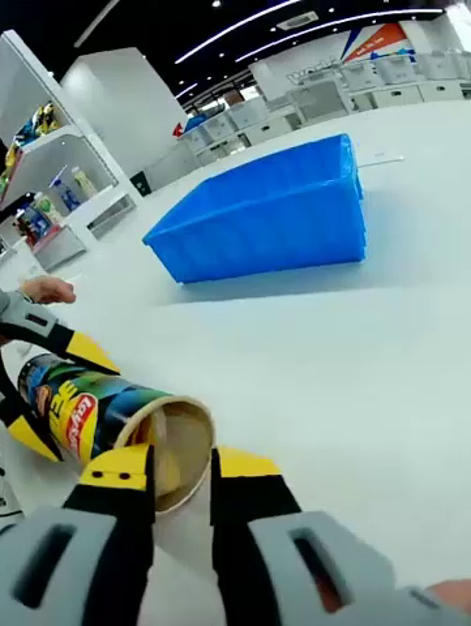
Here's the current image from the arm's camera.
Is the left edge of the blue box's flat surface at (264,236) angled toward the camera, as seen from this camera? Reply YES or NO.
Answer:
NO
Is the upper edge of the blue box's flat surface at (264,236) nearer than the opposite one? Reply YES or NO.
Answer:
YES
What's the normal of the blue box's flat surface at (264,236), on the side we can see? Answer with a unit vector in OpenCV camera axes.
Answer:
(-0.32, 0.78, -0.54)
